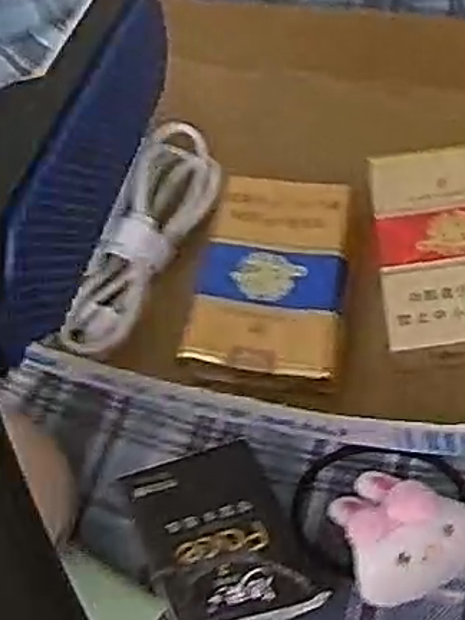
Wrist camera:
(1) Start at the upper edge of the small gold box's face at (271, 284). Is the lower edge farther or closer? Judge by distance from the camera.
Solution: closer
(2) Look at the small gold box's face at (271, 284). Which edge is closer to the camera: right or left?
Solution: right
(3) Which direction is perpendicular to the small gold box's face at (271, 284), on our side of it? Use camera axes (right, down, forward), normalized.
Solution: (-0.18, -0.43, -0.89)
